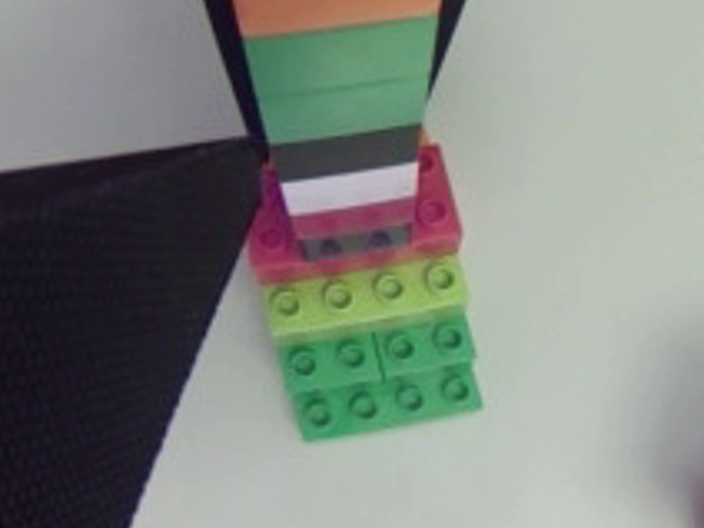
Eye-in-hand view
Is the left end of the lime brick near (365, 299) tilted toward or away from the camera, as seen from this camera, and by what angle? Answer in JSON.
{"direction": "away", "degrees": 6}
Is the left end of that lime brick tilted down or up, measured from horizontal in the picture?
down
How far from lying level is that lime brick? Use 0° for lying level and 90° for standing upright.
6 deg
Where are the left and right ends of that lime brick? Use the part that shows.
(266, 315) and (463, 280)
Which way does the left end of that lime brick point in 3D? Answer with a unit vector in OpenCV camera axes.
[-0.98, 0.19, 0.10]
